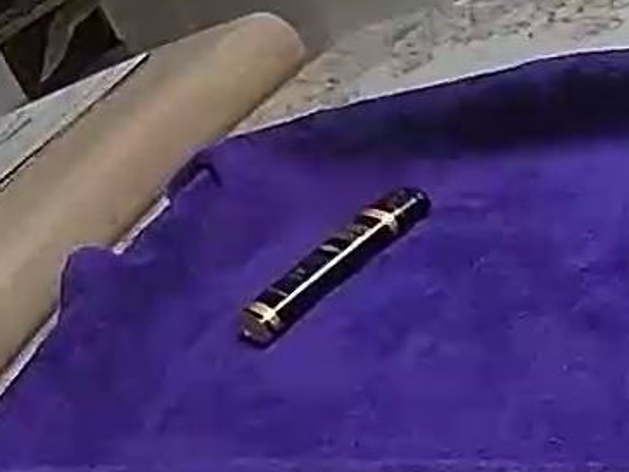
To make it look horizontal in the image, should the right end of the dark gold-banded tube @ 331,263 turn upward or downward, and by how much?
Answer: turn it down by 39°
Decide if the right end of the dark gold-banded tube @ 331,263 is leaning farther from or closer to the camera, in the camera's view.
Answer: farther
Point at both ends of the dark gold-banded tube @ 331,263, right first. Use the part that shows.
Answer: 422,192 and 243,337
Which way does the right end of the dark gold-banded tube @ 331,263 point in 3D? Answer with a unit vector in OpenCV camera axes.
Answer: (0.76, -0.58, 0.31)
